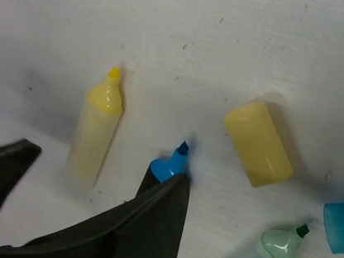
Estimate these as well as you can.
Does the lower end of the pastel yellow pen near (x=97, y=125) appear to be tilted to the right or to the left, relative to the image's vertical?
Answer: left
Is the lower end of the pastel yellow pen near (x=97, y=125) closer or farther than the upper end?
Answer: farther
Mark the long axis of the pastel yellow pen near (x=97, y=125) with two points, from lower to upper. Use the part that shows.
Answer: (x=78, y=187) and (x=115, y=67)
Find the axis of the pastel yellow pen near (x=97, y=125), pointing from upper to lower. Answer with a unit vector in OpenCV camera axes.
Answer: (-0.33, 0.77, 0.55)
